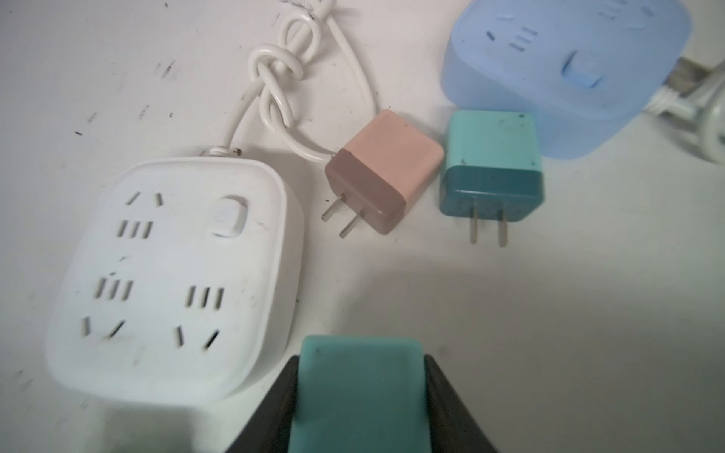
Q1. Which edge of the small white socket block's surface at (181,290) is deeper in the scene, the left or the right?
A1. the left edge

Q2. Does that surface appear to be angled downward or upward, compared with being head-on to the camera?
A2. upward

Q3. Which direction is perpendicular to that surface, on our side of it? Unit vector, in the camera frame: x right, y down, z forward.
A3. [-0.09, -0.31, -0.95]

